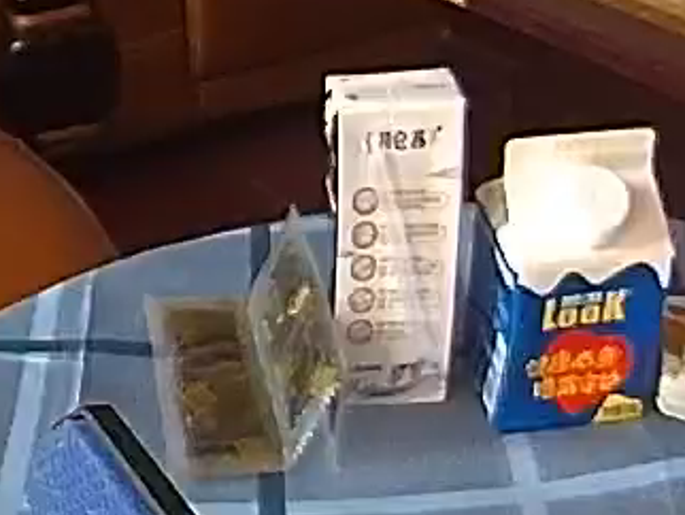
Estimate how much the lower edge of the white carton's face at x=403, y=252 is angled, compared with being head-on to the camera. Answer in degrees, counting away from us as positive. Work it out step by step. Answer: Normal (right, down, forward): [0.09, 0.45, -0.89]
Result: 27
